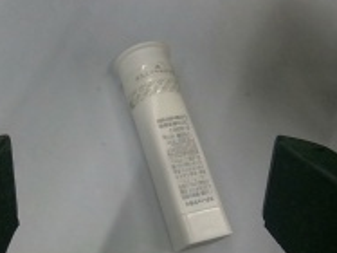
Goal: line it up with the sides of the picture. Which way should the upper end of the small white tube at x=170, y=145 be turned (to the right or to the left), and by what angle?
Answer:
turn it to the right by 18°
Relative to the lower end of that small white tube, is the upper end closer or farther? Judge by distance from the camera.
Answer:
farther
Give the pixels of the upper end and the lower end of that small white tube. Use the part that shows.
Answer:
x=138, y=44 and x=202, y=244
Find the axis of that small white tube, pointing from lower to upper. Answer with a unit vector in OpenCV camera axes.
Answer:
[-0.30, -0.89, 0.36]
